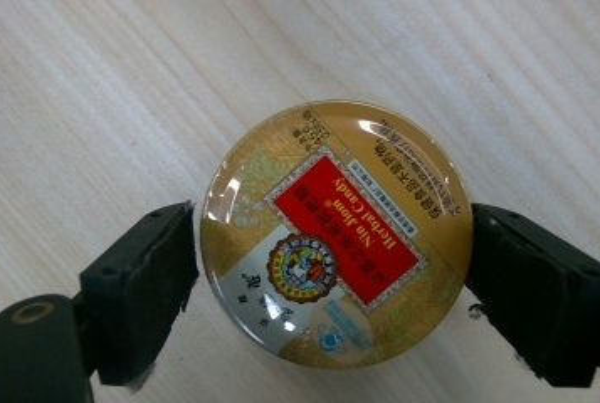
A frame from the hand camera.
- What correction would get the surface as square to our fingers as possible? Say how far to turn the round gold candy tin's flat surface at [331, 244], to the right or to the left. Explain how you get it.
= Normal (right, down, forward): (0.01, 0.05, -1.00)
Fingers: (-0.01, -0.31, 0.95)
Result: 0 degrees
